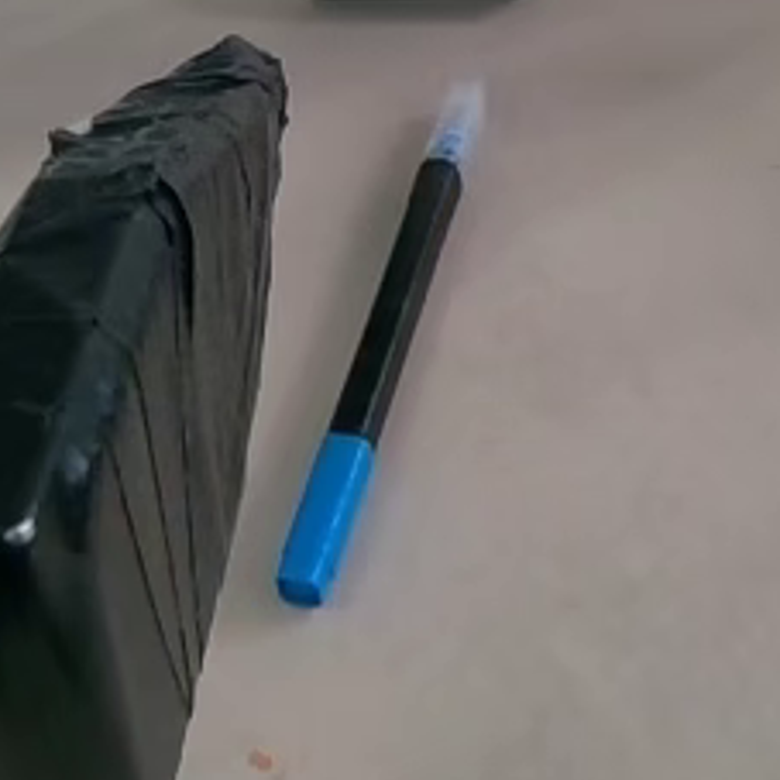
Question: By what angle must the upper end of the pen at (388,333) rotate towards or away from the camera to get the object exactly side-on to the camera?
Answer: turn it 42° towards the camera

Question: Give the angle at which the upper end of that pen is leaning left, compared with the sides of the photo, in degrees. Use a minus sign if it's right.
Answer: -18

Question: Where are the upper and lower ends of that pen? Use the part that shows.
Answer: (470,82) and (299,606)

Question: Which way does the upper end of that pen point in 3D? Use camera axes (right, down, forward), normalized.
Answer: x=0.24, y=-0.75, z=0.62

